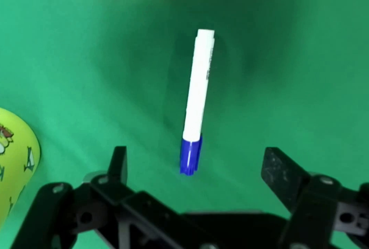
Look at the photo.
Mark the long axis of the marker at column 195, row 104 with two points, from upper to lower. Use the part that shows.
column 204, row 29 and column 187, row 175
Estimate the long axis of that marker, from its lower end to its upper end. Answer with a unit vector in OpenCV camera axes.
x=0.10, y=-0.92, z=-0.39
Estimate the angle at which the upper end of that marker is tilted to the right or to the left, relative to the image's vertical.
7° right
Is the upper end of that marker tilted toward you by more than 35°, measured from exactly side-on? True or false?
false
